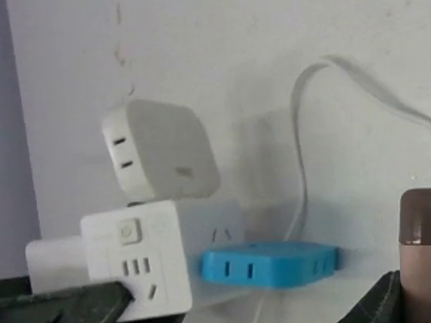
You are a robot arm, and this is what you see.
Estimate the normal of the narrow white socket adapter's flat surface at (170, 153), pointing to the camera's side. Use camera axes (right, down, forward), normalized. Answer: [0.73, -0.33, -0.60]
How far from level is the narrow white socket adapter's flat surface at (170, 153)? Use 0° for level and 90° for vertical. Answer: 68°
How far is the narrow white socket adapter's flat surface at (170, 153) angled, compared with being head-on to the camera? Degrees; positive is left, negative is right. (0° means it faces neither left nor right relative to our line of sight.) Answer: -47
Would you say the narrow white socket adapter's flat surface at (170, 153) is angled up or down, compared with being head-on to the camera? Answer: up
